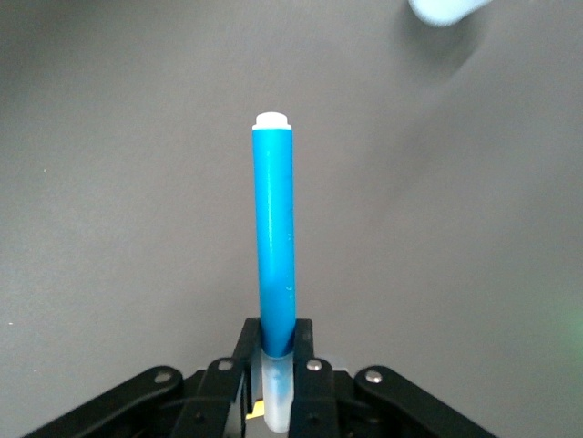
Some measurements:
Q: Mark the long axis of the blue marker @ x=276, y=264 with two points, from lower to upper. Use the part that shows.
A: x=278, y=432 and x=274, y=112
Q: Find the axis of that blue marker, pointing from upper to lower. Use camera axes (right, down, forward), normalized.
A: [0.00, 0.98, 0.22]
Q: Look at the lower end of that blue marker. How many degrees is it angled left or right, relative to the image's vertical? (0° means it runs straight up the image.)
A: 1 degree right
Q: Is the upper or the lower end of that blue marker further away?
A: The lower end
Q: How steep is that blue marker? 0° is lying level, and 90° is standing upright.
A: 2 degrees
